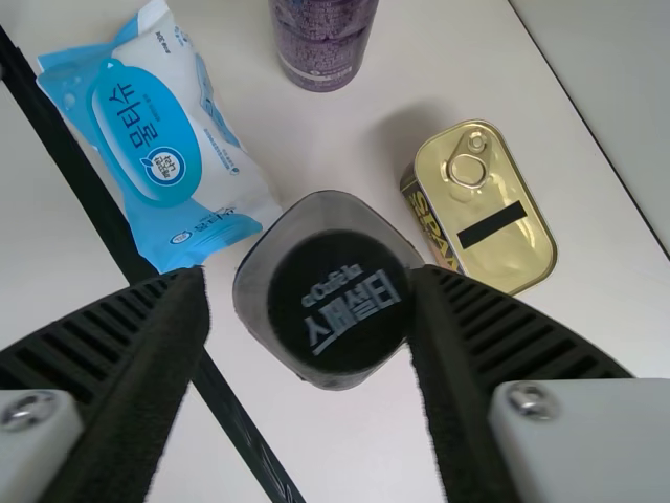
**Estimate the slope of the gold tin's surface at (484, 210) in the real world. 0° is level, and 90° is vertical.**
1 degree.

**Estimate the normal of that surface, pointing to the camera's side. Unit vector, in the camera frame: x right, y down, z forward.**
x=0.04, y=-0.01, z=-1.00

